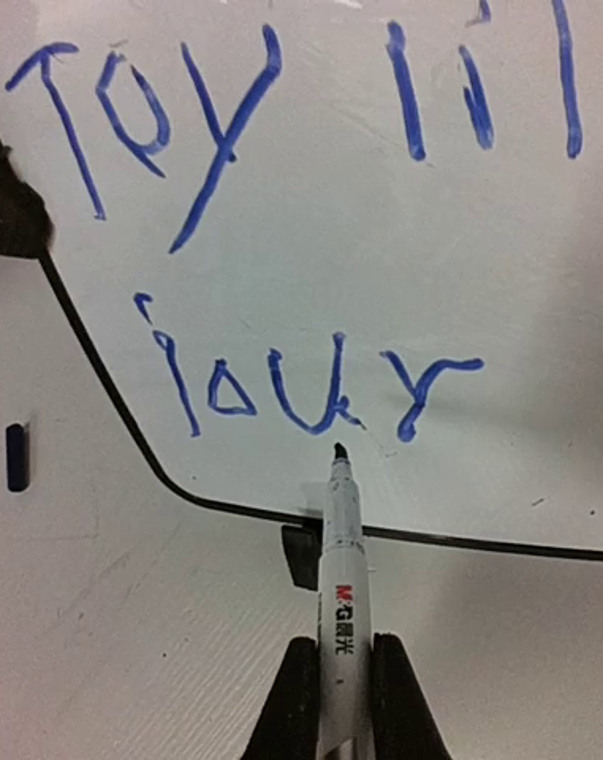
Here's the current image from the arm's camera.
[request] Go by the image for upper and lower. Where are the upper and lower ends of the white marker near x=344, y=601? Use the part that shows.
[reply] x=343, y=444 and x=344, y=759
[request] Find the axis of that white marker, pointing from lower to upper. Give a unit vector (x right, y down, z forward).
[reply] [0.07, -0.50, 0.86]
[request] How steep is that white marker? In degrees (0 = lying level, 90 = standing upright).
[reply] 31°.
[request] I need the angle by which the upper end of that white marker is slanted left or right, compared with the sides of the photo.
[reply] 0°.
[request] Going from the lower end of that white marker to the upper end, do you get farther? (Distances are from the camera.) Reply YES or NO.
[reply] YES
